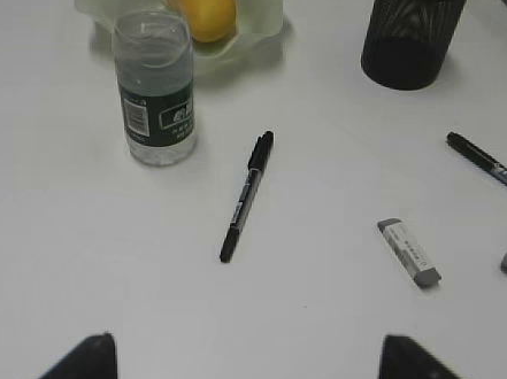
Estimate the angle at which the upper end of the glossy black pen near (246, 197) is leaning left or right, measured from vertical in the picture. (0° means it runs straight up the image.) 19 degrees right
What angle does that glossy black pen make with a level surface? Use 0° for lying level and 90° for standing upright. 2 degrees
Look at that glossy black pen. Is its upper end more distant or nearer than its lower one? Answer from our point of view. more distant
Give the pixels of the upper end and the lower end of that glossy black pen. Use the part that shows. (269, 131) and (223, 262)
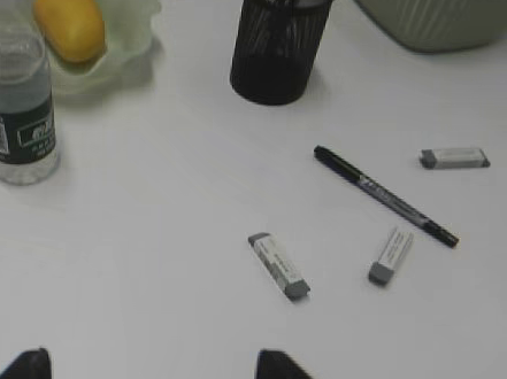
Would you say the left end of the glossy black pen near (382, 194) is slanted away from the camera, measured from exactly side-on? yep
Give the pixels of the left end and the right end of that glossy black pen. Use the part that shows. (314, 148) and (455, 245)
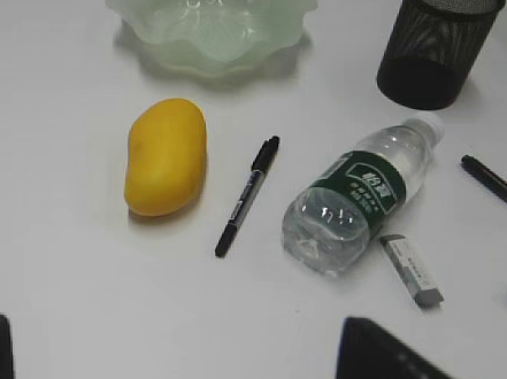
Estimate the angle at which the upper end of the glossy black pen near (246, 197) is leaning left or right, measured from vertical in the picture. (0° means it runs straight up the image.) 26 degrees right
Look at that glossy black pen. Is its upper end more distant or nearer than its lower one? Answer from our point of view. more distant
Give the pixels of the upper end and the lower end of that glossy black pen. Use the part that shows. (276, 136) and (218, 256)
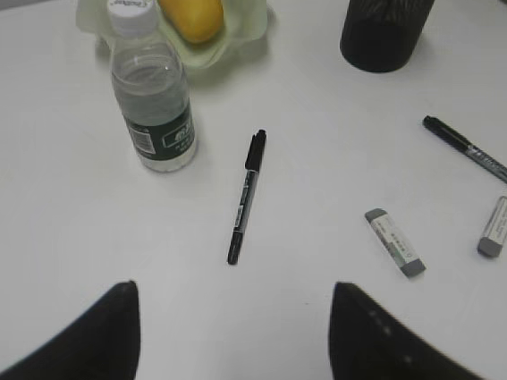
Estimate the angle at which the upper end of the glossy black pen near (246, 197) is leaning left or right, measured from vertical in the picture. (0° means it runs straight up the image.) 12 degrees right
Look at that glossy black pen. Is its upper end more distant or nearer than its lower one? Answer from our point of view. more distant
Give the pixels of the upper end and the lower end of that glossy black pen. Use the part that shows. (261, 129) and (231, 264)
